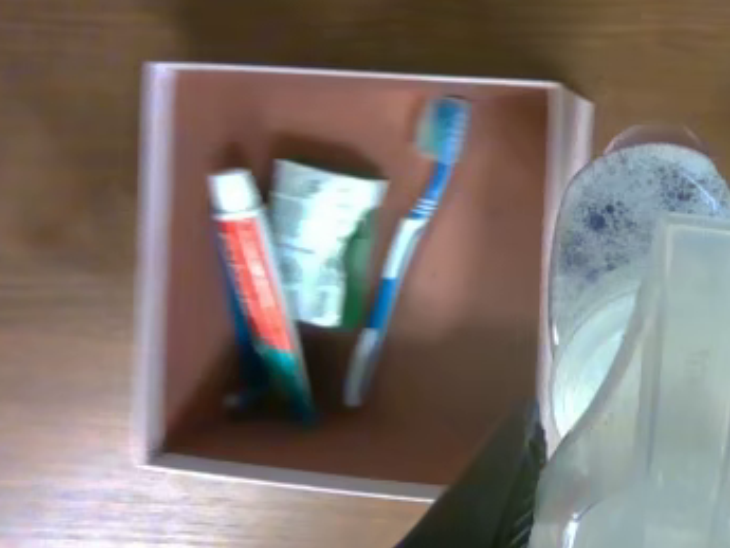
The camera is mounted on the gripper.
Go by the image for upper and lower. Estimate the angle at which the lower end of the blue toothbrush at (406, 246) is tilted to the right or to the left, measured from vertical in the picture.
left by 21 degrees
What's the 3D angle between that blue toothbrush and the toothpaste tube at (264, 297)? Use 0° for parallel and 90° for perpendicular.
33 degrees
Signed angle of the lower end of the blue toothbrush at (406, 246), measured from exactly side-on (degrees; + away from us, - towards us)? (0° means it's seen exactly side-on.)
14
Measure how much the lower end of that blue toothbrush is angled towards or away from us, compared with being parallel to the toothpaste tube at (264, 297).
towards by 5 degrees
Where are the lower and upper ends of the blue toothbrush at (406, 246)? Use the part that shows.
(346, 405) and (462, 99)
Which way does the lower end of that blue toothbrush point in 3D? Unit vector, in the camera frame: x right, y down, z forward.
(-0.30, 0.91, 0.28)
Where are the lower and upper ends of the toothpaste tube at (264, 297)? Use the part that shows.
(305, 422) and (222, 171)
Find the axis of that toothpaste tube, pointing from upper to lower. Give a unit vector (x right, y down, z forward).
(0.26, 0.90, 0.34)
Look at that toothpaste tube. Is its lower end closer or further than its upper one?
further
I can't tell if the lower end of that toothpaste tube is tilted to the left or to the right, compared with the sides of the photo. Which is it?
right
